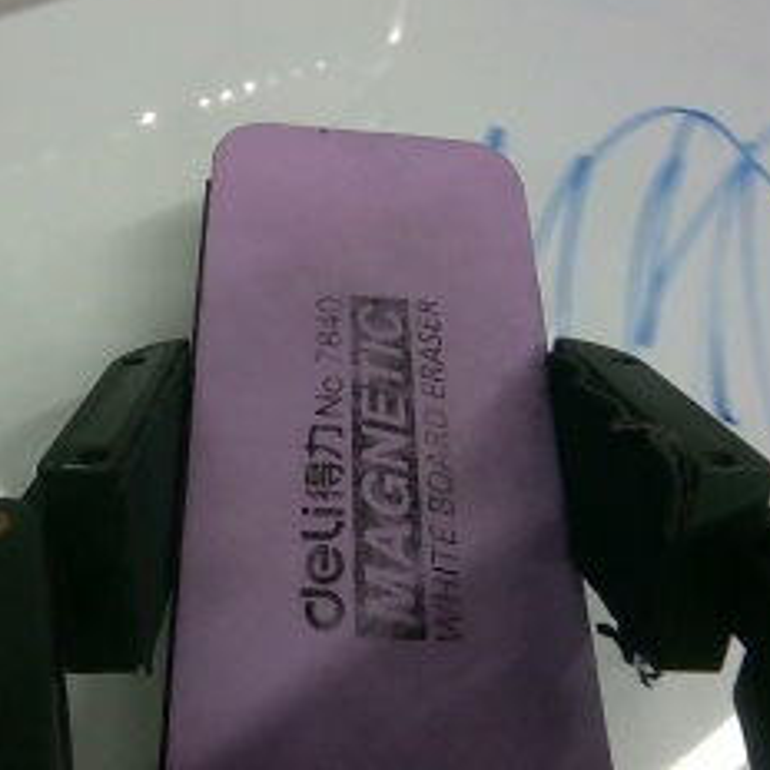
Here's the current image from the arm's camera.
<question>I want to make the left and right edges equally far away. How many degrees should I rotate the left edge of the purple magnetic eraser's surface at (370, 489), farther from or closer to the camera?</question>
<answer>turn it 11° farther from the camera</answer>
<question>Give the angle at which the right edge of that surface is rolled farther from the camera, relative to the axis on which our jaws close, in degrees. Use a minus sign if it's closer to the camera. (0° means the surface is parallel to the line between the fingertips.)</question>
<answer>6</answer>
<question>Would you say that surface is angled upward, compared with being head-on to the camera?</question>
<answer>yes</answer>
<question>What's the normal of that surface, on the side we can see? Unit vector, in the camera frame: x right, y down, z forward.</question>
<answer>[0.20, -0.39, -0.90]</answer>
